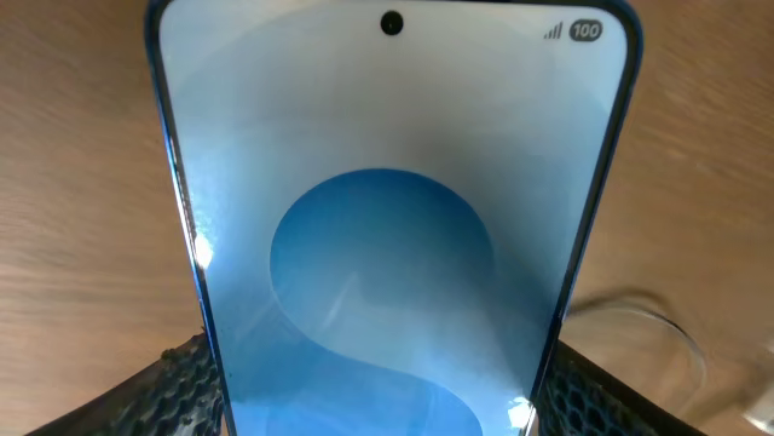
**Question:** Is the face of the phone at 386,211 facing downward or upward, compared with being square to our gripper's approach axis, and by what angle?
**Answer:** Upward by 2 deg.

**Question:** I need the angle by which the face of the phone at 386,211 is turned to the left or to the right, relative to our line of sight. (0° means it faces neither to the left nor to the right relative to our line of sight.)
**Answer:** To the left by 2 deg.

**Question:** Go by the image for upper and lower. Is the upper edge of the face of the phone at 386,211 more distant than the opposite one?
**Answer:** No.

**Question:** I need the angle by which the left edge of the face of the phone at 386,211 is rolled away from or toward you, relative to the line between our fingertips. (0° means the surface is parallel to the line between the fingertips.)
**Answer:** Away from me by 1 deg.

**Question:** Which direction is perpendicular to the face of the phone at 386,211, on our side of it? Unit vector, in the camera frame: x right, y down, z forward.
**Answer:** [-0.03, 0.41, -0.91]

